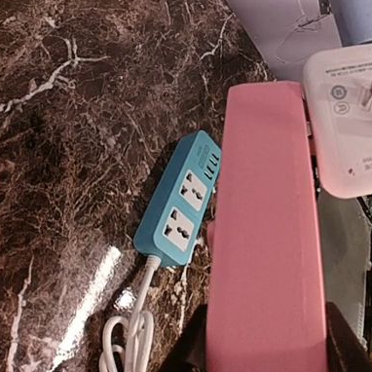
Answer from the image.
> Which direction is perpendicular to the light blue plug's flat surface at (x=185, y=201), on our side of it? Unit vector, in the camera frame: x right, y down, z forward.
(0.70, -0.22, -0.68)
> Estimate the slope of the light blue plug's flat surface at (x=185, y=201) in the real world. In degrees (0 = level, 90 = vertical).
1°
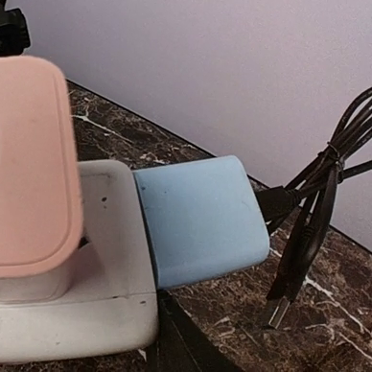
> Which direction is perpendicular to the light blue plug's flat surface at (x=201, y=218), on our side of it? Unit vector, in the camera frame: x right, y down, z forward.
(0.33, -0.47, -0.82)
